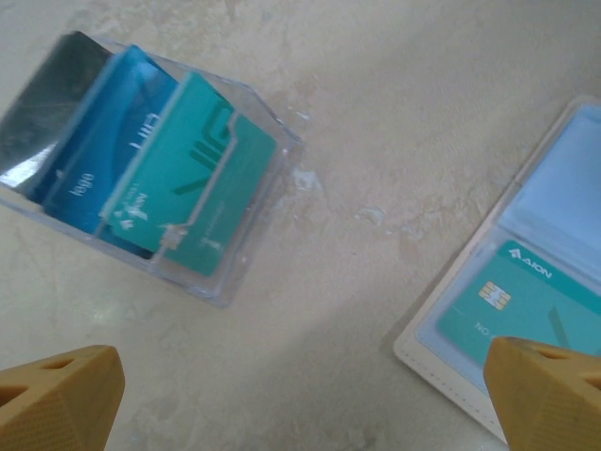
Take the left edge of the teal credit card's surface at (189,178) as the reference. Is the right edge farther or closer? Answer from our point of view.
farther
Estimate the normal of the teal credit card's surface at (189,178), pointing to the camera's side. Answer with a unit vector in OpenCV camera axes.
(0.58, 0.05, -0.82)
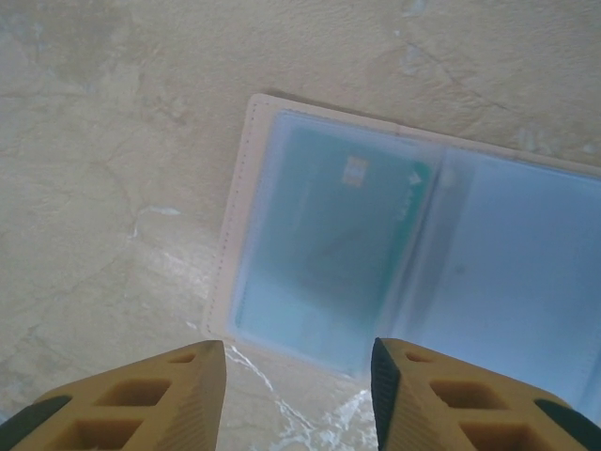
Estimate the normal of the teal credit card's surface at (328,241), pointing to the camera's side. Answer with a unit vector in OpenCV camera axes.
(-0.21, 0.08, -0.97)
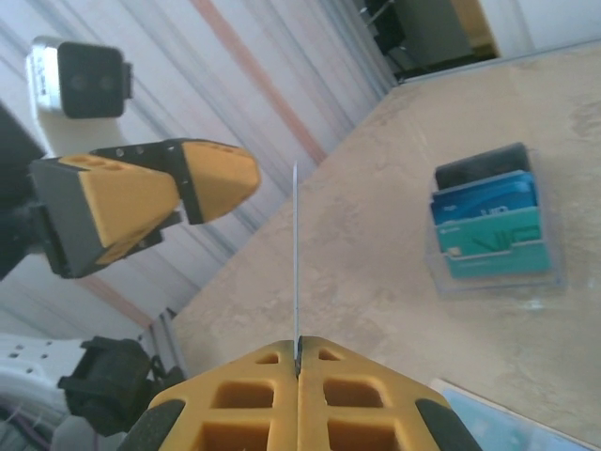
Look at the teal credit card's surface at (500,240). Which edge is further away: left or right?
left
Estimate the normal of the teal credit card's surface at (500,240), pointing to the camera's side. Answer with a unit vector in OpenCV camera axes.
(-0.61, 0.30, -0.73)
